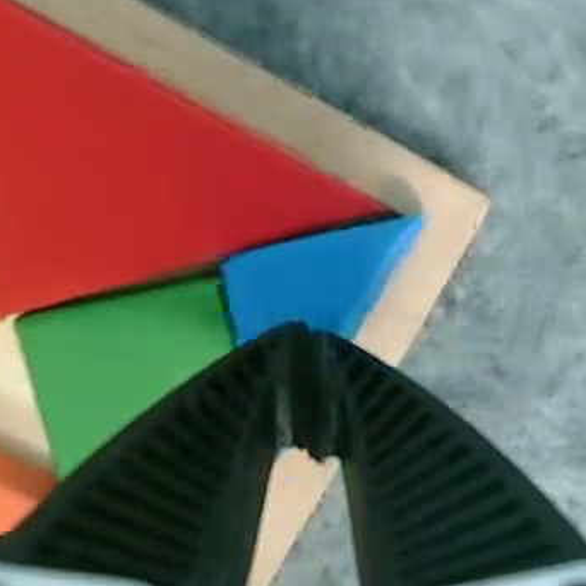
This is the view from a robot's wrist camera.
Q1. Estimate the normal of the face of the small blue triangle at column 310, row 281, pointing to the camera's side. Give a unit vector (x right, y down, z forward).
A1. x=-0.04, y=0.33, z=-0.94

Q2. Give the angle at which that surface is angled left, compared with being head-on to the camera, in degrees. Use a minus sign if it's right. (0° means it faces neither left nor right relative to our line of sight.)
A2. 1

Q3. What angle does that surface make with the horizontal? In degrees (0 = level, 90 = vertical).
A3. 5°.

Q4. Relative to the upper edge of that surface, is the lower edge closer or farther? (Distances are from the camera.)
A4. Farther.

